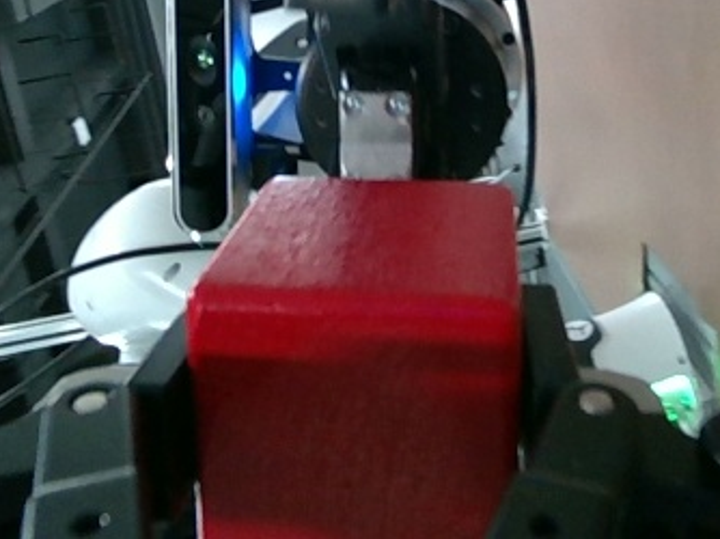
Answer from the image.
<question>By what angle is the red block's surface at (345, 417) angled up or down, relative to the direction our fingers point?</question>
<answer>Down by 1 deg.</answer>
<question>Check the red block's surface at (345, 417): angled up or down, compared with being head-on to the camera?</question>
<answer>Down.</answer>
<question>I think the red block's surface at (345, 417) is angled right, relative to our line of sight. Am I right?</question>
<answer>Nope.</answer>
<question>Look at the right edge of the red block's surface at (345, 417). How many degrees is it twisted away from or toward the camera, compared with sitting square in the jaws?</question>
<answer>Toward by 3 deg.</answer>
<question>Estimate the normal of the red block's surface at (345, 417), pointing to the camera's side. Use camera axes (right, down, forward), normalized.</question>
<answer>(-0.13, 0.40, -0.91)</answer>
